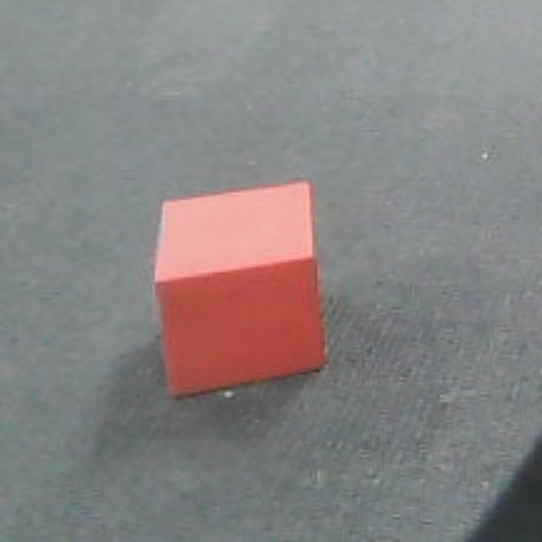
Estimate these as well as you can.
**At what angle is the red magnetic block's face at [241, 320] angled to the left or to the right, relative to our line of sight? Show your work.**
Normal (right, down, forward): [0.00, 0.58, -0.82]
Result: left by 1 deg

